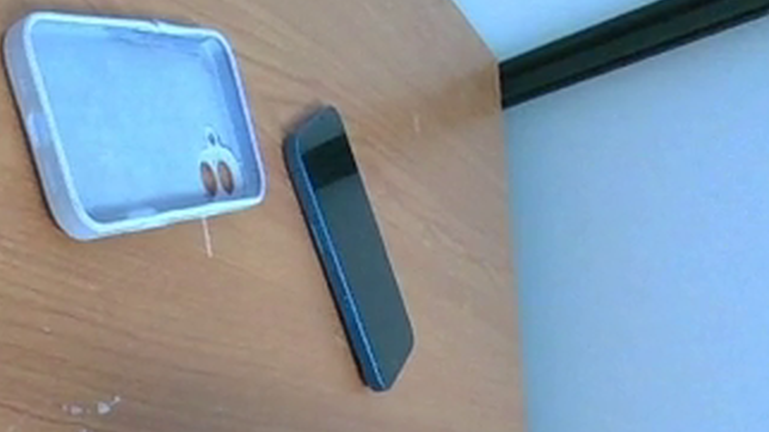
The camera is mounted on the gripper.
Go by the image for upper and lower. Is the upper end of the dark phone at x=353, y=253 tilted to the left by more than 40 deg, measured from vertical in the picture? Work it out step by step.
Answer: Ends: upper x=302, y=115; lower x=400, y=385
Result: no
